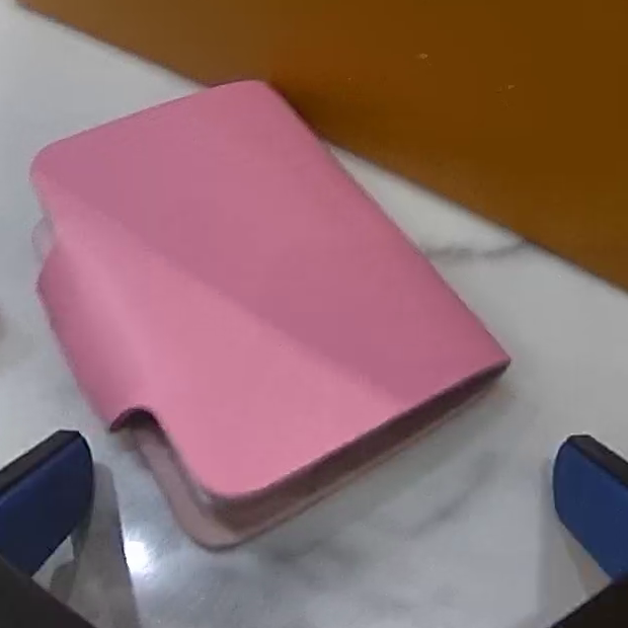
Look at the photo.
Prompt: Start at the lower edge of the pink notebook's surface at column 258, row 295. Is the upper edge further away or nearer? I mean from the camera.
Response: Further away

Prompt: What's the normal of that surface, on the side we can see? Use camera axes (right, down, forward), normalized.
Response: (0.07, -0.52, -0.85)

